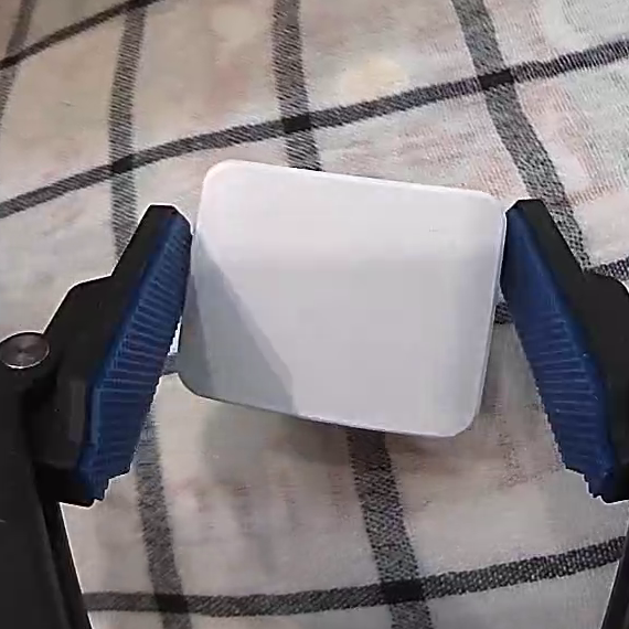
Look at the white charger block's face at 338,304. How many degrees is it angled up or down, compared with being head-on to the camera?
Up by 6°
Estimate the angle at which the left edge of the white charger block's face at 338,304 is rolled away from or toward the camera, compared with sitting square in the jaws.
Away from the camera by 11°
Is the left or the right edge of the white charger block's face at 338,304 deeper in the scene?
The left edge
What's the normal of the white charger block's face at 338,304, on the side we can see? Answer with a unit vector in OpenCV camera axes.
[-0.22, -0.10, -0.97]
